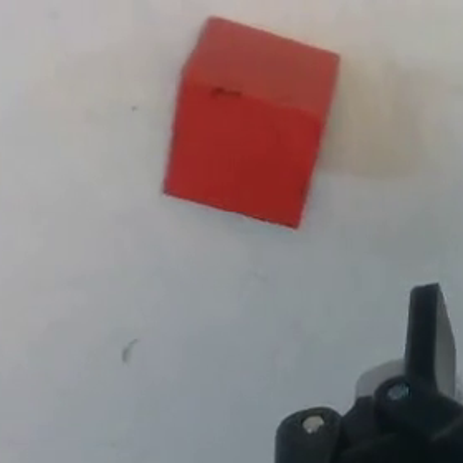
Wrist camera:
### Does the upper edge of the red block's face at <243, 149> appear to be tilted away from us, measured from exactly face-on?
No.

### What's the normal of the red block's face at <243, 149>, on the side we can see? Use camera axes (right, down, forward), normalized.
(-0.18, 0.56, -0.81)

